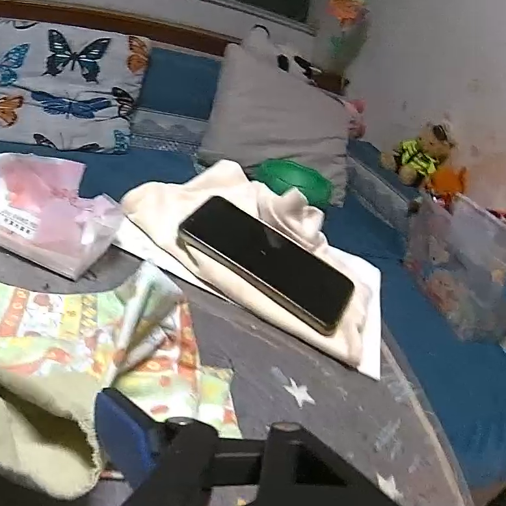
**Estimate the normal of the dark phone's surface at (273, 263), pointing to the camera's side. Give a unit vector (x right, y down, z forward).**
(0.33, -0.71, -0.62)

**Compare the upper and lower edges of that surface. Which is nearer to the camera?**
Lower.

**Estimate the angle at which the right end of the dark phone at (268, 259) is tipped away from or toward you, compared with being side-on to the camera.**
Toward by 7°.

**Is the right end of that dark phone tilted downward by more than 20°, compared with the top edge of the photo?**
Yes.

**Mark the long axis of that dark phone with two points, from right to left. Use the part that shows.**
(344, 315) and (189, 208)

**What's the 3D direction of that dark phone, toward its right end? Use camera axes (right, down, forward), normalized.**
(0.83, 0.53, -0.15)

